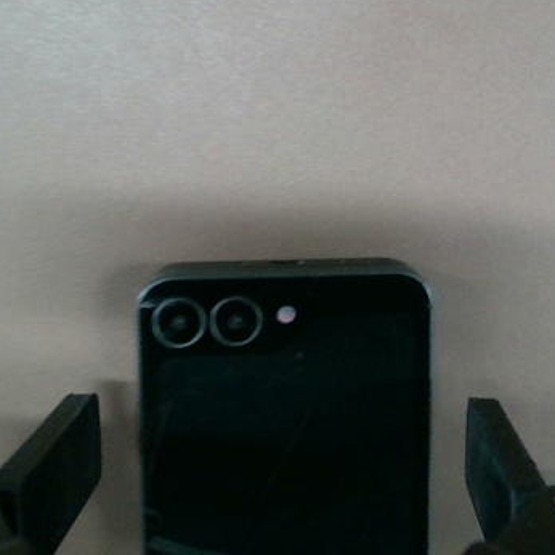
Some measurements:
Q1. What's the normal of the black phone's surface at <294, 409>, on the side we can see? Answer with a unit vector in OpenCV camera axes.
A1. x=0.01, y=0.21, z=-0.98

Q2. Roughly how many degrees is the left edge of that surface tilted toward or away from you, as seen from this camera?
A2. 3 deg toward me

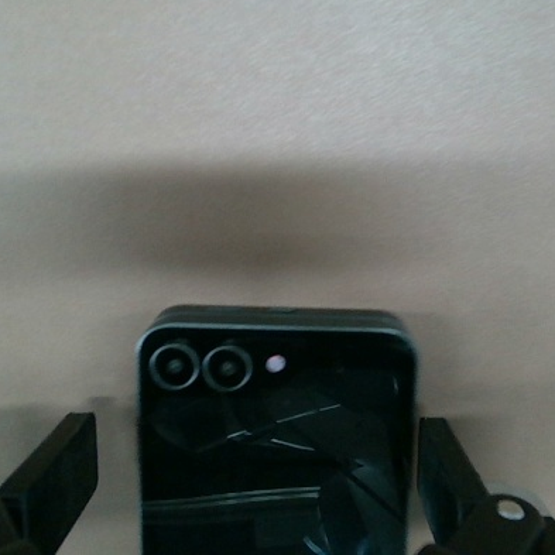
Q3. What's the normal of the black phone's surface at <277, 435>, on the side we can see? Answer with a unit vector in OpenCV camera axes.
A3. x=0.01, y=0.25, z=-0.97

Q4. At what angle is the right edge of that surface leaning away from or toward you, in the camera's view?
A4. 1 deg away from me

